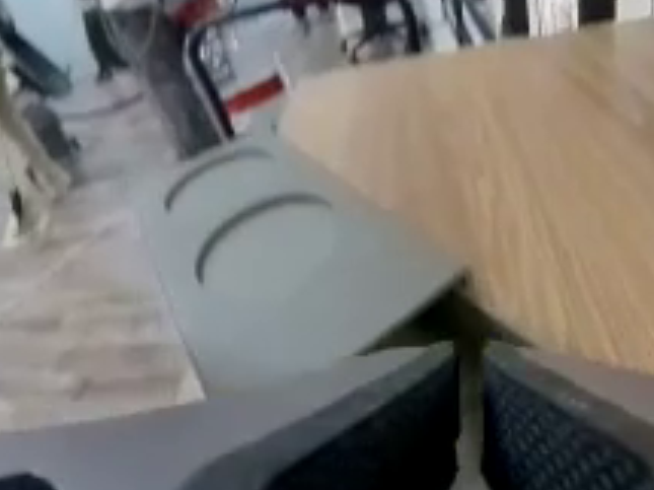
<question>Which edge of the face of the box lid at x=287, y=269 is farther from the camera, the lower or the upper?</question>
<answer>The upper edge.</answer>
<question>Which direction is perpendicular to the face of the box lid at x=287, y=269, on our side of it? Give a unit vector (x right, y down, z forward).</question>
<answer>(-0.31, -0.72, -0.62)</answer>
